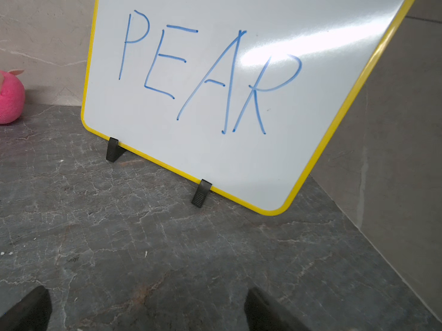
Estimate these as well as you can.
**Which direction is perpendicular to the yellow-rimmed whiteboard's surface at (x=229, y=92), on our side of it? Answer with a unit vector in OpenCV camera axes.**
[-0.16, 0.15, -0.98]

